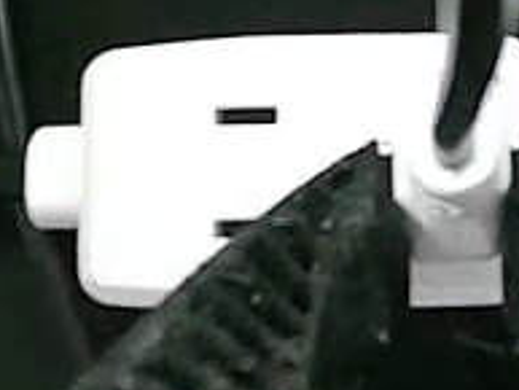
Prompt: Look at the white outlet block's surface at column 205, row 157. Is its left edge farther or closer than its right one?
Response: Farther

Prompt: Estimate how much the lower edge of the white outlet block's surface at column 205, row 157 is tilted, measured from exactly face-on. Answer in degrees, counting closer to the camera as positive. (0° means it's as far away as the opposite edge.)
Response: 3

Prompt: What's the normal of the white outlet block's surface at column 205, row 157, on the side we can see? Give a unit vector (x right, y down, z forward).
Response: (-0.25, -0.02, -0.97)

